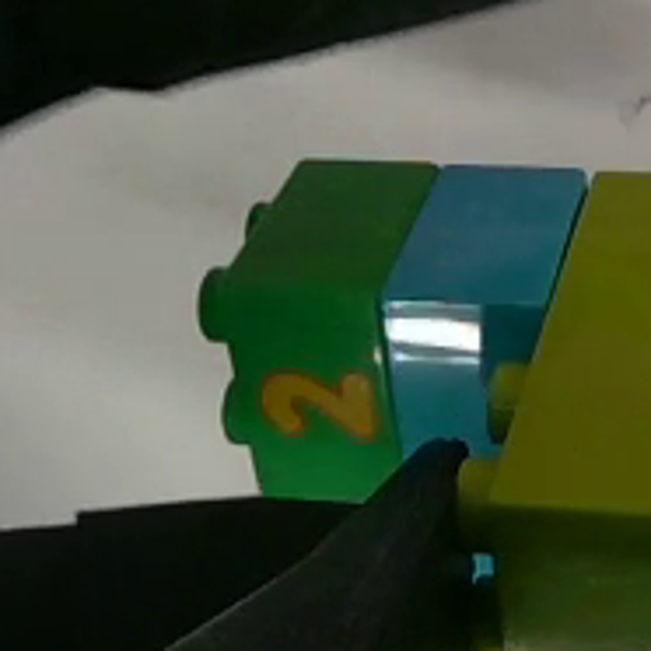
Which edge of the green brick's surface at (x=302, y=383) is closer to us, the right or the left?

right

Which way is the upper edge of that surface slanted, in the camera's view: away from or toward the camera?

toward

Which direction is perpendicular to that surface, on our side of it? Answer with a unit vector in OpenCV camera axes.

(-0.36, 0.52, -0.78)

